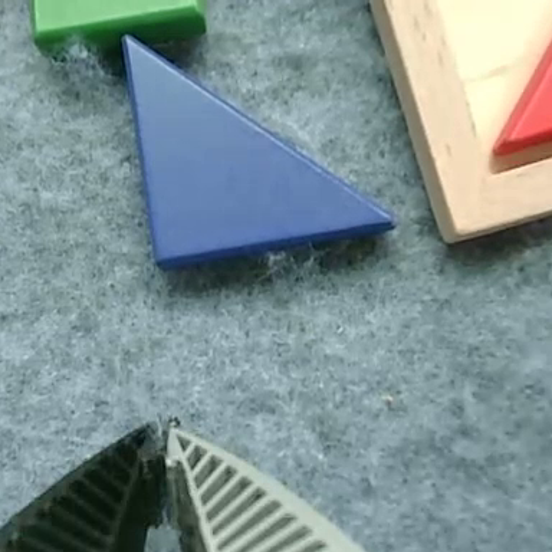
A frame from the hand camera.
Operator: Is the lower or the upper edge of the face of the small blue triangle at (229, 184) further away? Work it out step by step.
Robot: Normal (right, down, forward): (0.02, -0.16, -0.99)
Result: Upper.
